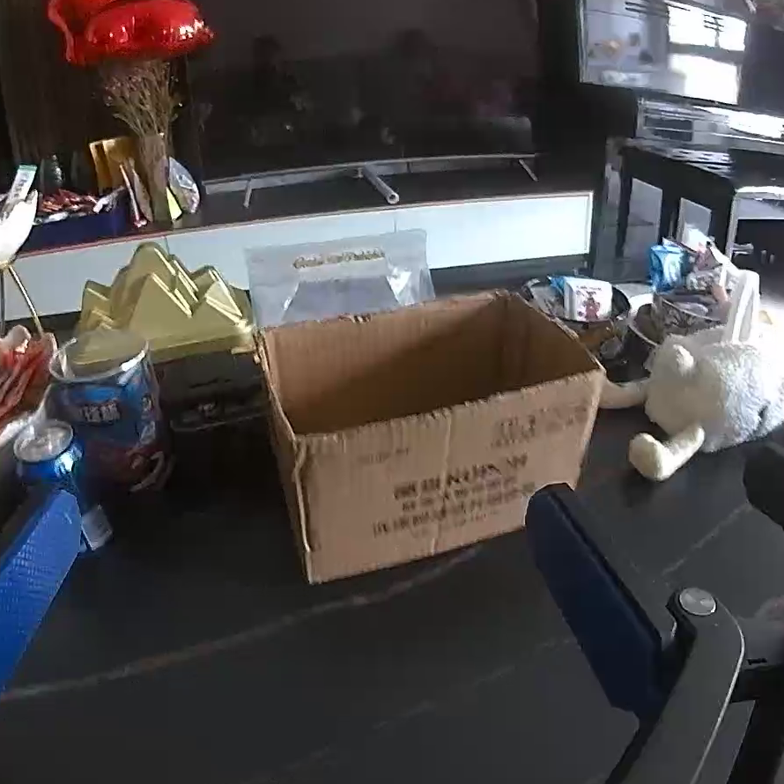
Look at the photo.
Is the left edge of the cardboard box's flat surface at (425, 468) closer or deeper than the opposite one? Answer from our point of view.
closer
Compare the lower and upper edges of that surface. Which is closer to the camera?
upper
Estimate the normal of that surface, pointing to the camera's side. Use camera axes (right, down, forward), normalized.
x=0.32, y=0.54, z=-0.78
